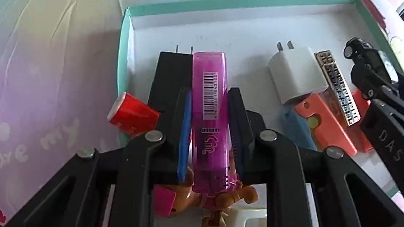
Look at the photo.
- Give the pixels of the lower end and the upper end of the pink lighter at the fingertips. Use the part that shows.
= (212, 194) and (207, 52)
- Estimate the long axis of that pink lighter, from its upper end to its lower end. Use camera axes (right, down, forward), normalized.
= (0.03, 1.00, -0.06)
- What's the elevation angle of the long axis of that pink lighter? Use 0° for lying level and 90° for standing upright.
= 14 degrees
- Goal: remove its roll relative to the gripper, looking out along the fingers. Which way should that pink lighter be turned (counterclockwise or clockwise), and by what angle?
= Turn it 2 degrees clockwise
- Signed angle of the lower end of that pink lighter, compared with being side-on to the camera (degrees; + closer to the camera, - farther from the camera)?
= 1
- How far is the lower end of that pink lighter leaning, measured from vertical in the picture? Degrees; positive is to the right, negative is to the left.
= 2
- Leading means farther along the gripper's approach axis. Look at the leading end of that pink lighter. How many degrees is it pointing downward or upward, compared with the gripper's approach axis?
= 52 degrees upward
